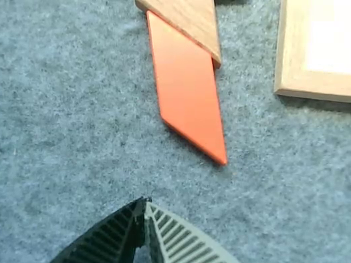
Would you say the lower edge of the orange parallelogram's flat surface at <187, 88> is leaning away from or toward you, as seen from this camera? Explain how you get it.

Normal (right, down, forward): (0.02, -0.17, -0.99)
Result: toward

